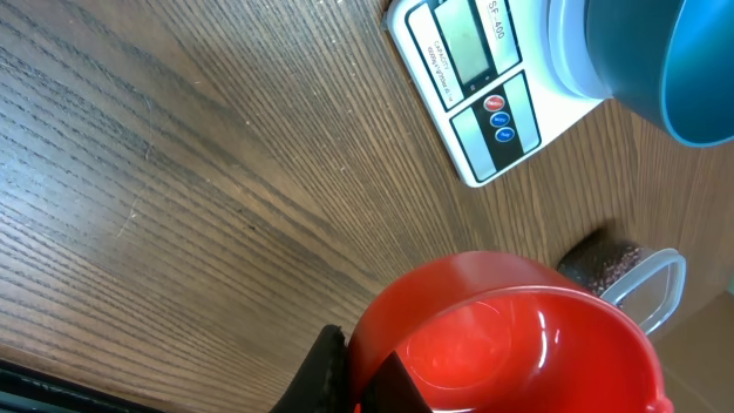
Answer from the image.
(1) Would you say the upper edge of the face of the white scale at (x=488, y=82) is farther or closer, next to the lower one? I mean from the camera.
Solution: Closer
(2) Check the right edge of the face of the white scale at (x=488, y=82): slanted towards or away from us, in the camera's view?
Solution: Away from us
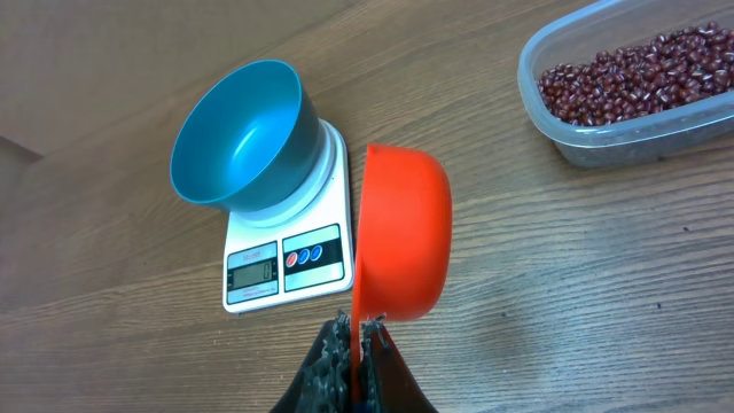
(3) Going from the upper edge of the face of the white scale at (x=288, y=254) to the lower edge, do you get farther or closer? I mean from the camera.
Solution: Closer
